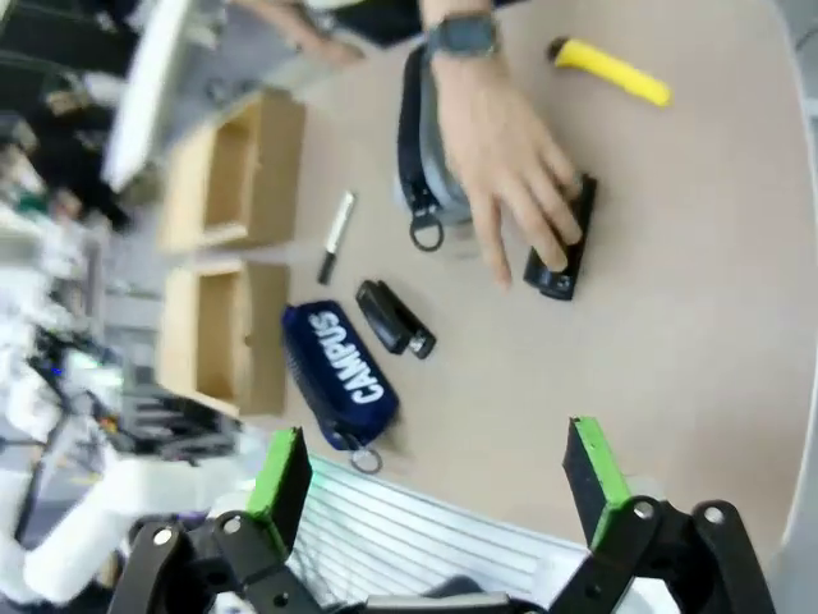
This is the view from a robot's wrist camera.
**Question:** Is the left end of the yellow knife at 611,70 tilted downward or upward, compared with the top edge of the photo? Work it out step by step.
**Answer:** Ends: left 549,44; right 672,99
Result: Upward.

